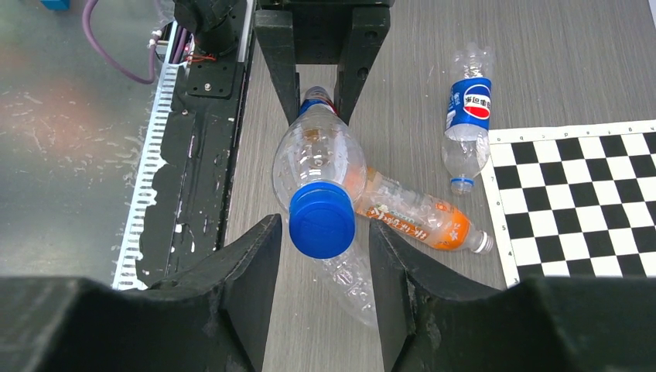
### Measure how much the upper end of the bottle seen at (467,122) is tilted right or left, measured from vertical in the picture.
Right by 5°.

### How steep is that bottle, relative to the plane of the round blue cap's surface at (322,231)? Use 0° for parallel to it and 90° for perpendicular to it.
25°.

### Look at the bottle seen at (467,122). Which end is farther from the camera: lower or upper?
Upper.

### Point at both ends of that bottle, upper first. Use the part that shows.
(475,42) and (461,195)

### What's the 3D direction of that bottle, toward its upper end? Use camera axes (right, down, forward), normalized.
[0.17, -0.97, 0.19]

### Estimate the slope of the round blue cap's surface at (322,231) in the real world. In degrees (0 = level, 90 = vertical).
31°.

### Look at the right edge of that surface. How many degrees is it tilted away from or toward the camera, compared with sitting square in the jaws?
Away by 4°.

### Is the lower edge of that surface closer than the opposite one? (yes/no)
No.

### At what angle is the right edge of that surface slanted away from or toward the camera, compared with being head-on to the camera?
Away by 3°.

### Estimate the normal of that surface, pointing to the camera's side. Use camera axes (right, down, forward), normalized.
[0.07, 0.26, -0.96]

